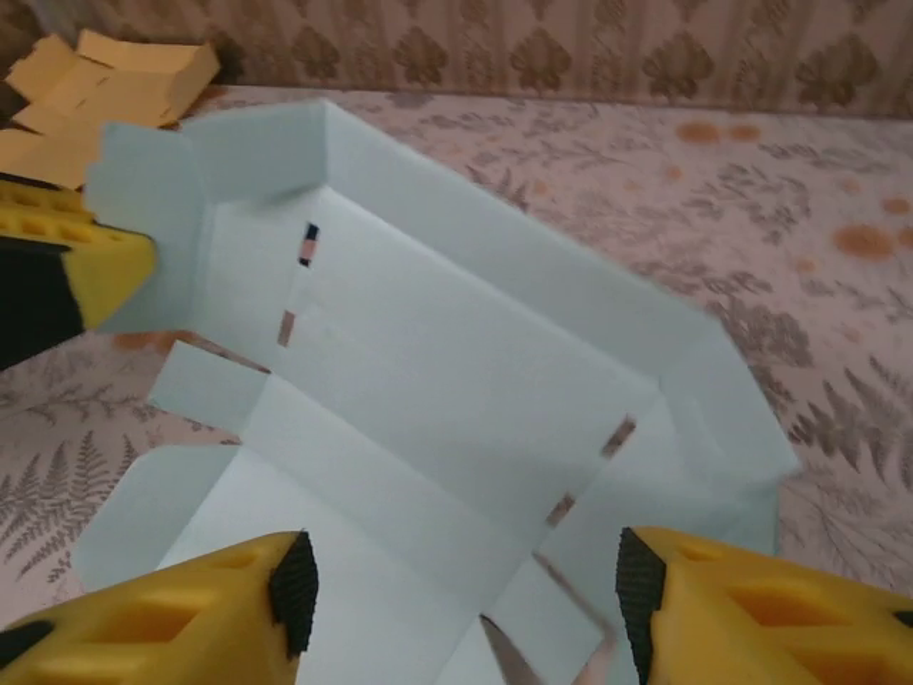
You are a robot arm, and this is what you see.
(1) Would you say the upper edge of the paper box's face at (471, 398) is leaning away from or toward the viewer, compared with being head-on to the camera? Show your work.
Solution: Normal (right, down, forward): (-0.44, 0.38, -0.81)
Result: Toward the viewer
